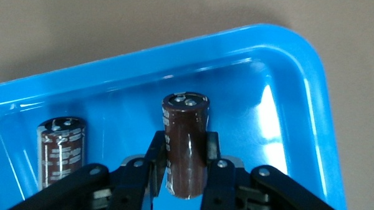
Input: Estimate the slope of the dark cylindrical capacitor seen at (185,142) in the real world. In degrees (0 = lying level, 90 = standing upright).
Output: 1 degree
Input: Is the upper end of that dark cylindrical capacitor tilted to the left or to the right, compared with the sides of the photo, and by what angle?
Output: to the left by 1 degree
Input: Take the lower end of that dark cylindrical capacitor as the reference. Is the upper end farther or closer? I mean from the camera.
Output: closer
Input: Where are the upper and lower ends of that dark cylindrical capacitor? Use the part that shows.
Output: (185,92) and (186,199)
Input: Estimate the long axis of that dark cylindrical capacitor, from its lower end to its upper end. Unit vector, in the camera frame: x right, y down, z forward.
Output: [-0.02, -0.95, -0.33]
